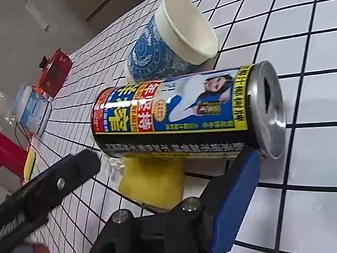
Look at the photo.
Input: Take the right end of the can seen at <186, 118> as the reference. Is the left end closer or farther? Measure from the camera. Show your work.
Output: Ends: left <92, 132>; right <283, 102>
Axis, right to left (right, down, forward): x=-0.79, y=0.12, z=0.60
Result: farther
